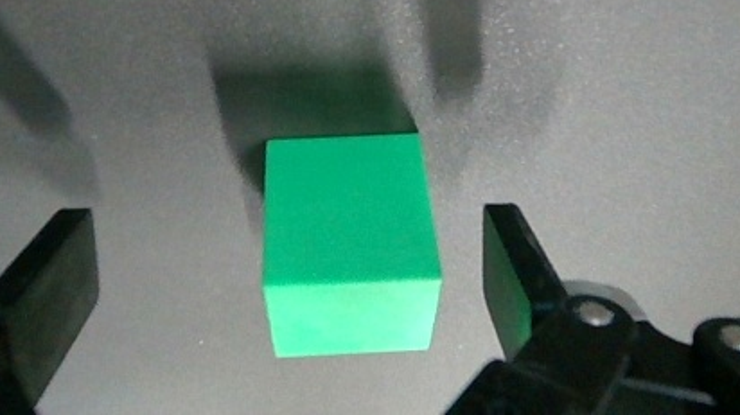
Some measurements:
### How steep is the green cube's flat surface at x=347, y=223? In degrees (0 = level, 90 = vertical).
86 degrees.

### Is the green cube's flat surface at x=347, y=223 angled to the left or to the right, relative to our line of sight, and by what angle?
0 degrees.

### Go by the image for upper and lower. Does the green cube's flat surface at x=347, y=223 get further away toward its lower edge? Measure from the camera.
No.

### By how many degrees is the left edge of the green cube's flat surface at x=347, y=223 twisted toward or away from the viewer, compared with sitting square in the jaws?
0 degrees.

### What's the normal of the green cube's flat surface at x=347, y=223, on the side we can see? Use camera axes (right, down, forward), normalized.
x=0.02, y=-0.45, z=-0.89

